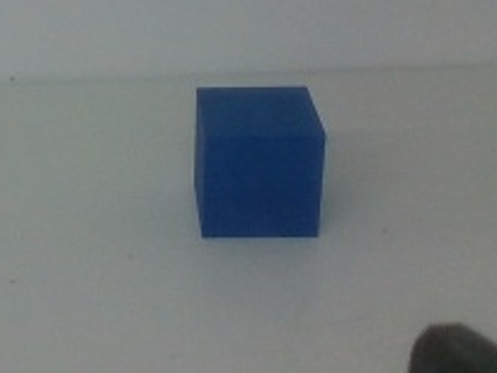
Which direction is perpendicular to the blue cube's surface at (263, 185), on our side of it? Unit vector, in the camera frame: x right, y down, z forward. (0.08, 0.51, -0.85)
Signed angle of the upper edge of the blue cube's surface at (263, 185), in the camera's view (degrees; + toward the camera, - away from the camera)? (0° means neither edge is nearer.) 31
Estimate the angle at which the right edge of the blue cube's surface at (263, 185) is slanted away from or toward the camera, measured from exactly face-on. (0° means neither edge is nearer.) away from the camera by 6 deg
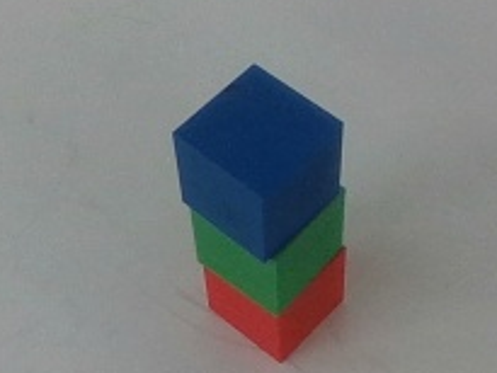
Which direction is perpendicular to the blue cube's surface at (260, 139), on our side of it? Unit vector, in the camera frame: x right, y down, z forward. (-0.07, -0.53, -0.85)
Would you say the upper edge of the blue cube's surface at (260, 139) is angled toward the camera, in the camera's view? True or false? false
